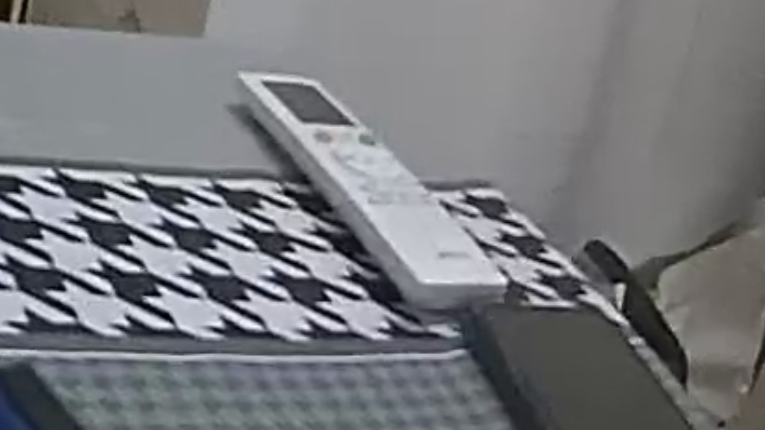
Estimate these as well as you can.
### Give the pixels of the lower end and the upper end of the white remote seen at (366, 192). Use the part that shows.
(473, 328) and (249, 62)

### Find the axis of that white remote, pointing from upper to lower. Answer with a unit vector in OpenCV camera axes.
[0.47, 0.50, -0.73]

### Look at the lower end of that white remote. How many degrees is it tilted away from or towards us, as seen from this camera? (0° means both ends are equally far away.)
49° towards

